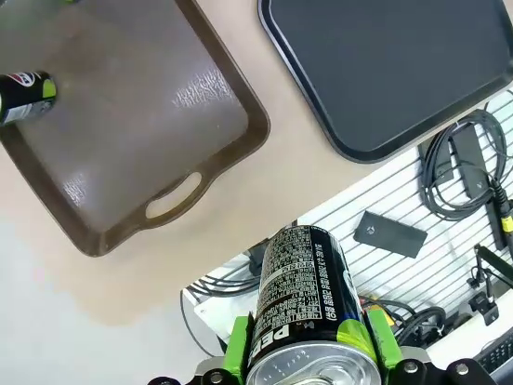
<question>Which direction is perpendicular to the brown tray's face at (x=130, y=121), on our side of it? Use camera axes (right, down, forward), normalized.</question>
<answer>x=0.09, y=0.31, z=-0.95</answer>
